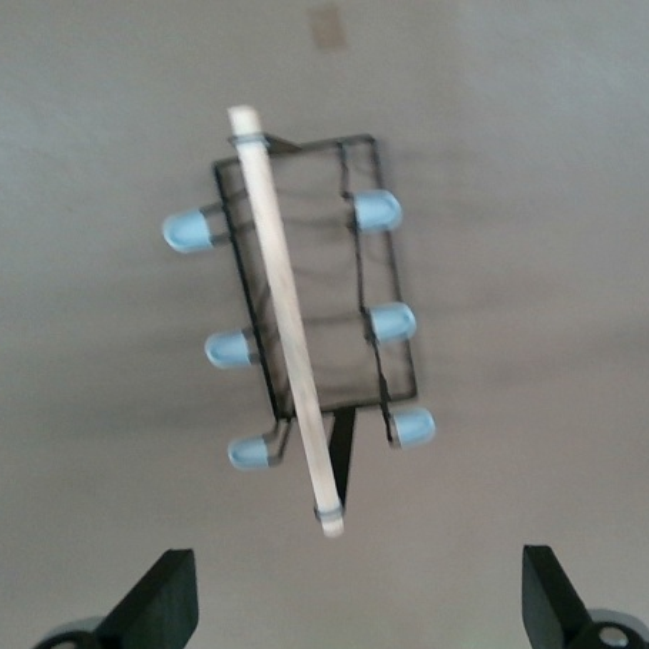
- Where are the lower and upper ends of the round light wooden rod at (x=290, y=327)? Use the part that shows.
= (x=335, y=536) and (x=243, y=106)
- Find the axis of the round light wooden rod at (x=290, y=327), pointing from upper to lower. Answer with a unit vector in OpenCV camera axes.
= (0.18, 0.96, 0.22)
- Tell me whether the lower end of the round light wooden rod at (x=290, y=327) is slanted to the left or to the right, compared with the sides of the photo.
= To the right
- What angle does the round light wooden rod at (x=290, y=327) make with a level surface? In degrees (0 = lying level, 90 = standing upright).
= 1°
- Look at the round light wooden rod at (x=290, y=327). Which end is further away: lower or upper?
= The lower end
